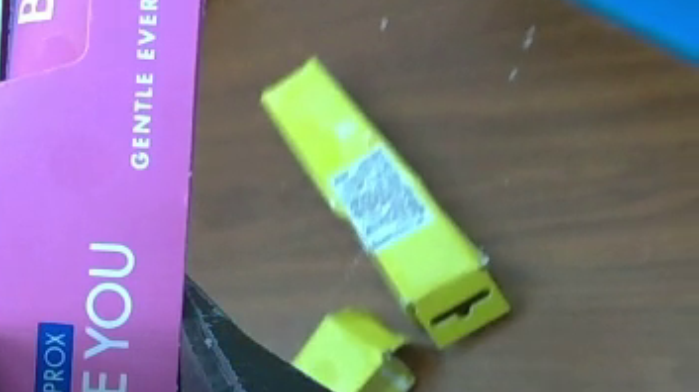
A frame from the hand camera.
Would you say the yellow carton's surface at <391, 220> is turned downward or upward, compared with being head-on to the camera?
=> upward
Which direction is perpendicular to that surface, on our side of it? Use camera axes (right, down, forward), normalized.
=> x=-0.34, y=-0.43, z=-0.84
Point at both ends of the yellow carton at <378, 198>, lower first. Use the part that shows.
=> <478, 329> and <284, 77>
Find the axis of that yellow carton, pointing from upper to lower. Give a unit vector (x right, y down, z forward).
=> x=0.49, y=0.70, z=-0.53
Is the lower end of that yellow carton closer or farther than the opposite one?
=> closer
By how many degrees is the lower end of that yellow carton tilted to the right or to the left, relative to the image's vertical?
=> to the right by 37 degrees
